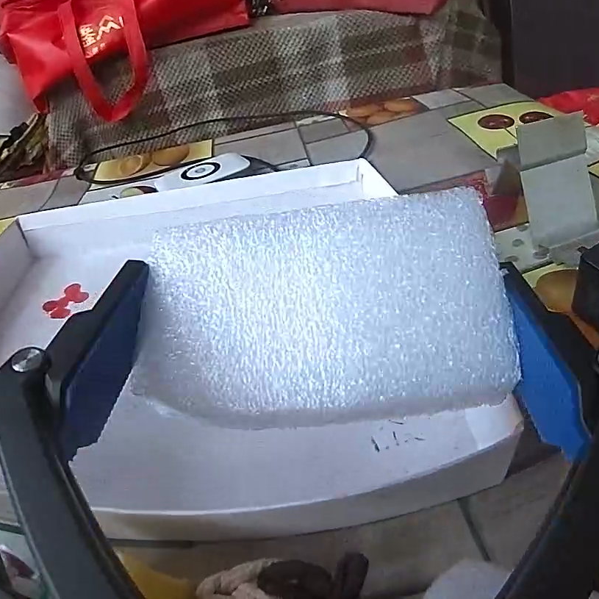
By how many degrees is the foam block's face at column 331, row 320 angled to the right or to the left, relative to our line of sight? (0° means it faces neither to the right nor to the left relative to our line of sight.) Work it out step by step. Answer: Normal (right, down, forward): x=-0.13, y=-0.26, z=-0.96
Result: 4 degrees to the left
